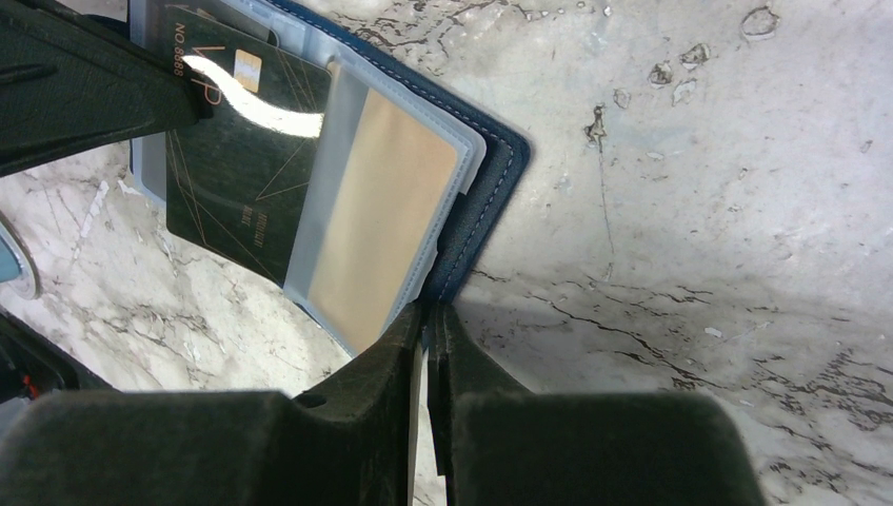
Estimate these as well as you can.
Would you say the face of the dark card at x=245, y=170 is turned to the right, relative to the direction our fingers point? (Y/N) N
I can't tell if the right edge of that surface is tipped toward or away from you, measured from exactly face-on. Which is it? Toward me
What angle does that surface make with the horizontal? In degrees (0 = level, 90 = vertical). 9°
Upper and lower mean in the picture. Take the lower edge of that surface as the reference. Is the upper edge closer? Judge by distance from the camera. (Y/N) Y
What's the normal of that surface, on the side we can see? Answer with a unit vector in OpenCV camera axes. (-0.35, 0.37, -0.86)
